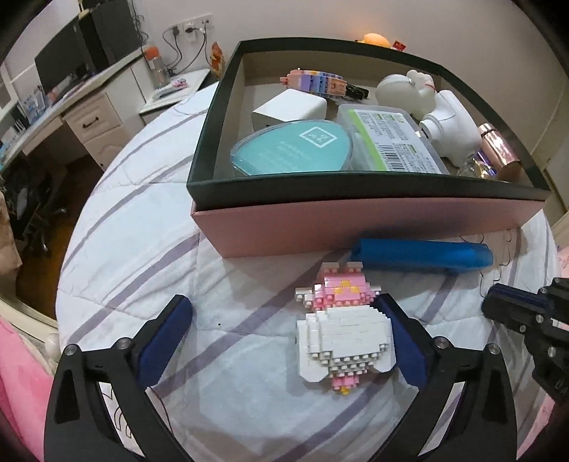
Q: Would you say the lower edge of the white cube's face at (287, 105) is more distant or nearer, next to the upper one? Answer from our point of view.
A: Nearer
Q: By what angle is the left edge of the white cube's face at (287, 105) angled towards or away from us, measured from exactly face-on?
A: Away by 3 degrees
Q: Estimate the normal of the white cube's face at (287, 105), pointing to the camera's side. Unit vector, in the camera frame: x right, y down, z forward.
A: (-0.03, -0.46, -0.89)
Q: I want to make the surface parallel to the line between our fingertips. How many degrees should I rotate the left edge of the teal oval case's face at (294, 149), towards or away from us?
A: Turn it towards us by 1 degree
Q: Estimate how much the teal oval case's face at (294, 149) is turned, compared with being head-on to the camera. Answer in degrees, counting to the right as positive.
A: 5
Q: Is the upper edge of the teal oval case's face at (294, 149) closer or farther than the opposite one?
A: Farther
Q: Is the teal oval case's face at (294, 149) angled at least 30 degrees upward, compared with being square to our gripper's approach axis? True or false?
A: True
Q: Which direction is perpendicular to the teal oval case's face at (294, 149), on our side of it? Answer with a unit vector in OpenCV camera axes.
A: (0.02, -0.50, -0.87)
